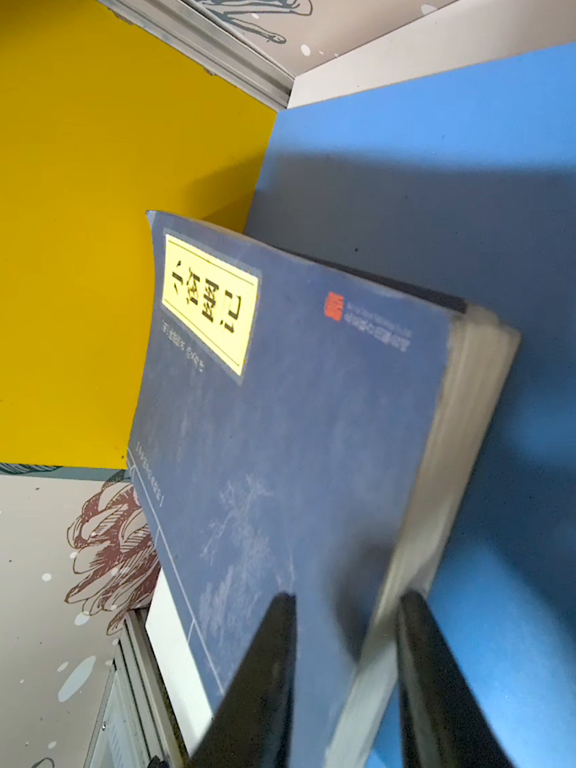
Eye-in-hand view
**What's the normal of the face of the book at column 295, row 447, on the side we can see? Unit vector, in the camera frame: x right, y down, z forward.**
x=-0.85, y=-0.08, z=-0.52

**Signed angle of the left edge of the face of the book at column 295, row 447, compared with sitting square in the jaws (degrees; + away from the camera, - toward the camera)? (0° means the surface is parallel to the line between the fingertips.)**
52

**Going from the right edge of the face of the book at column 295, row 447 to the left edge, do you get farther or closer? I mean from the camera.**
Farther

